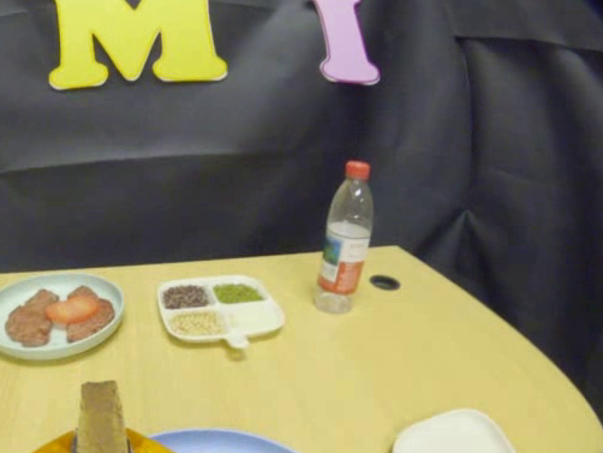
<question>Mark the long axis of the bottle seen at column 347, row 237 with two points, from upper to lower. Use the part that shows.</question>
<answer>column 357, row 160 and column 330, row 313</answer>
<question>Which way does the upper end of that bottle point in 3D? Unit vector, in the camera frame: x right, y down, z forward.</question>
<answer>x=0.13, y=-0.97, z=-0.22</answer>
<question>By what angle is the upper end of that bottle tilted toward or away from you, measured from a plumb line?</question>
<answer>4° away.</answer>
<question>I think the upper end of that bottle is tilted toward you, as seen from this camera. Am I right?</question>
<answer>Yes.</answer>
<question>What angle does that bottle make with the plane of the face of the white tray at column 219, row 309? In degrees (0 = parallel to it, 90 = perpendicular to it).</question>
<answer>85°.</answer>
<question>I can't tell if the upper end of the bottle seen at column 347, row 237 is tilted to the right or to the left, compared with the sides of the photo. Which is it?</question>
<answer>Right.</answer>
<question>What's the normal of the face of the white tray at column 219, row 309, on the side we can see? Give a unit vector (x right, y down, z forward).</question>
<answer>x=0.13, y=-0.94, z=-0.31</answer>
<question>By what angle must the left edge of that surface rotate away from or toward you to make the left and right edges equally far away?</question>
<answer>Turn it 8° away from me.</answer>
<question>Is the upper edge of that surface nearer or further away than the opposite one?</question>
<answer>Further away.</answer>
